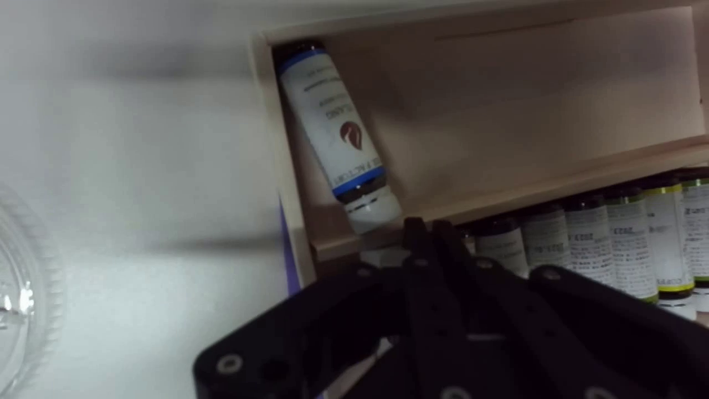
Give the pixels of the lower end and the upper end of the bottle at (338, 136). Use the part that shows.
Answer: (378, 226) and (294, 39)
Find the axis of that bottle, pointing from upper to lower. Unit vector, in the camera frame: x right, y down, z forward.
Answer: (0.41, 0.91, 0.11)
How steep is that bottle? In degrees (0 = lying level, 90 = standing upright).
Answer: 2°
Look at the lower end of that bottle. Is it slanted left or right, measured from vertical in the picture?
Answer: Right
